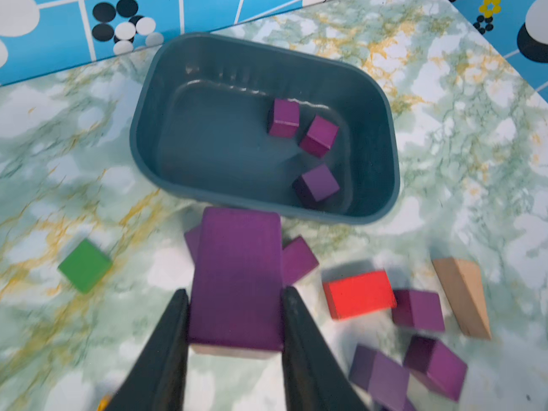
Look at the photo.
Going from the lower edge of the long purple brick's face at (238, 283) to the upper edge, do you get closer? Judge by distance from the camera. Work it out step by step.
Normal (right, down, forward): [0.13, -0.48, -0.86]
Result: No
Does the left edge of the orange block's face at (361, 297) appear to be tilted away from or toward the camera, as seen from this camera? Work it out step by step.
Normal (right, down, forward): [0.29, -0.19, -0.94]
Result: Toward
